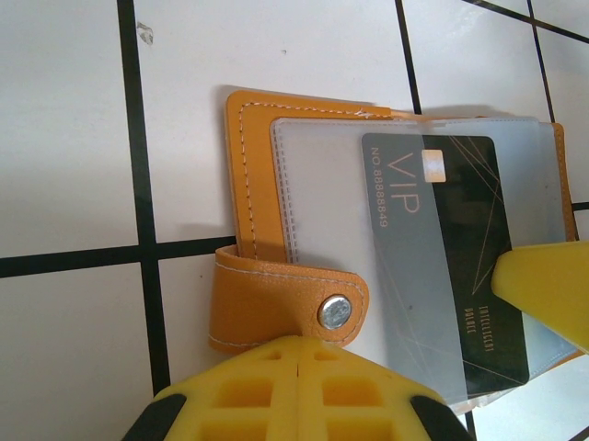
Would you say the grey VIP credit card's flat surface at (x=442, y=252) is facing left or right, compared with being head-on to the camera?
Right

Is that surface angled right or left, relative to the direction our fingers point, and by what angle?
Right by 26 deg

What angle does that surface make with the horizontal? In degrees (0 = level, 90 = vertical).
7 deg

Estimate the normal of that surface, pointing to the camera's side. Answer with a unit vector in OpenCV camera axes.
x=0.37, y=-0.13, z=-0.92

